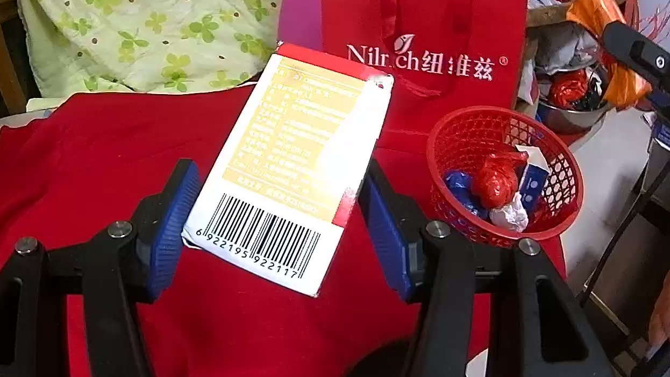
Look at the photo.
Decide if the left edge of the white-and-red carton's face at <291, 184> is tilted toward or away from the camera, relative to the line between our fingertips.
away
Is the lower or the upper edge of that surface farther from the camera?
upper
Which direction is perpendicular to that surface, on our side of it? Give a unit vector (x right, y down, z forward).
x=0.04, y=-0.25, z=-0.97
